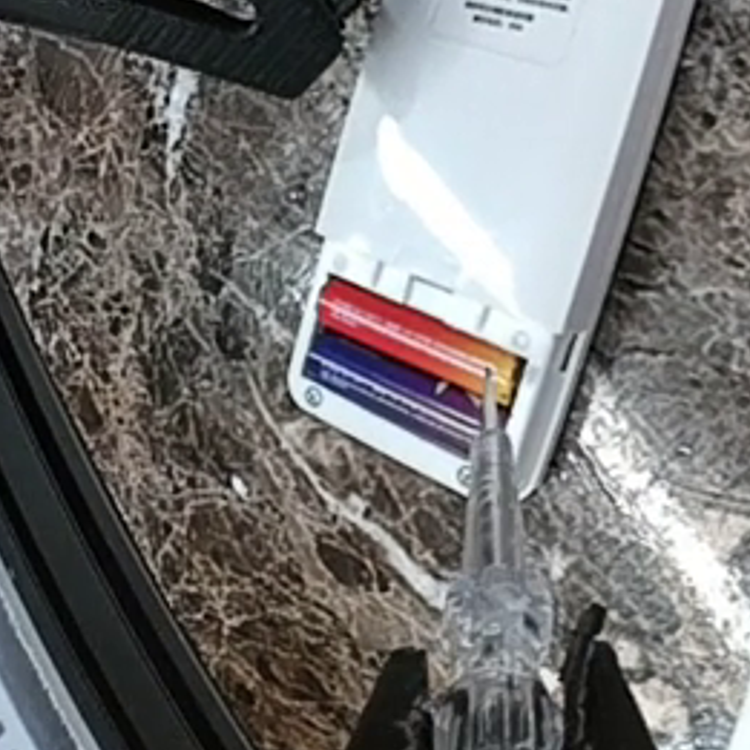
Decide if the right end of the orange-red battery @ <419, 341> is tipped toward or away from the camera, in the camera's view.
Toward the camera.
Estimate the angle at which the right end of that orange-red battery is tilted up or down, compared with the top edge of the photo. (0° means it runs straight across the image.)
23 degrees down.
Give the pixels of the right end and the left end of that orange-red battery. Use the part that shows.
<518, 382> and <320, 299>
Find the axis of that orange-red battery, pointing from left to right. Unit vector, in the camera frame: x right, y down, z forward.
(0.79, 0.36, -0.49)
